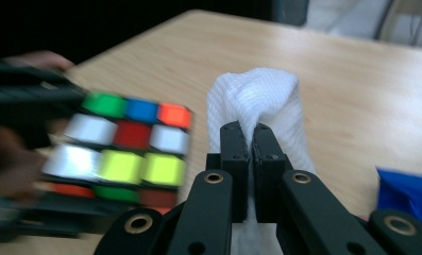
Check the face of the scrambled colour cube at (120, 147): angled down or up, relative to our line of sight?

Up.

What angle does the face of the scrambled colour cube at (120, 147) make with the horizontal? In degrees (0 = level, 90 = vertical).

20°.

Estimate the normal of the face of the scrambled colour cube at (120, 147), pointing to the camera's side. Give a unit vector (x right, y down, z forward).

(0.20, -0.61, -0.76)

